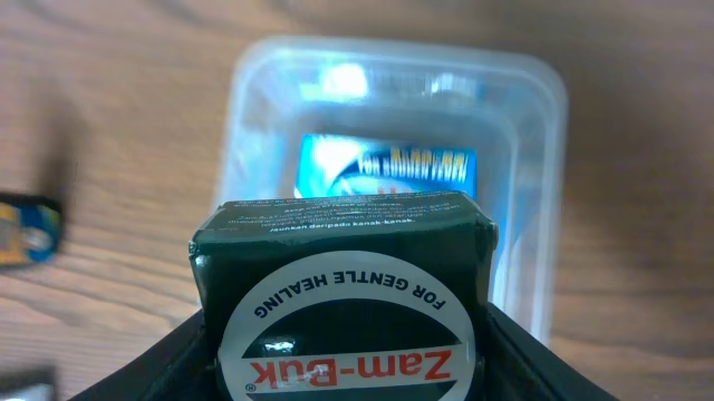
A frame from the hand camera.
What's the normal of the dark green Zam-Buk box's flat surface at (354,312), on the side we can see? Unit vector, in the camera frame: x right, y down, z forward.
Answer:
x=0.06, y=0.21, z=-0.98
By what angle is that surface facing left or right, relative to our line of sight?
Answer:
Right by 3°.
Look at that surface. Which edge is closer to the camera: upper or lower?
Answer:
The upper edge.
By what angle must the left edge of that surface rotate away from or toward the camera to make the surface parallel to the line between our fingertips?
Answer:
Turn it away from the camera by 3°.
